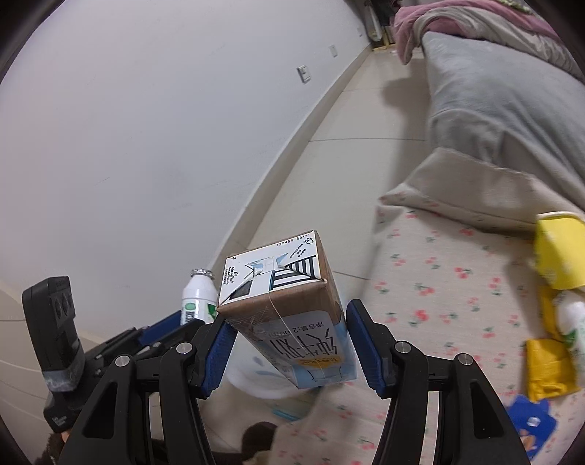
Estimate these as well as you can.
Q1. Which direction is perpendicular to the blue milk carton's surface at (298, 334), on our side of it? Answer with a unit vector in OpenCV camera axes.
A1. (0.02, 0.54, -0.84)

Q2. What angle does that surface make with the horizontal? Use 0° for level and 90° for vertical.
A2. 71 degrees

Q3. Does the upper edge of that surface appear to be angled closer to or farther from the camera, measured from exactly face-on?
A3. closer to the camera

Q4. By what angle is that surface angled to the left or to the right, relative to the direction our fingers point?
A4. to the right by 1 degree

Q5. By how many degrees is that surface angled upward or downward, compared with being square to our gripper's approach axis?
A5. downward by 21 degrees

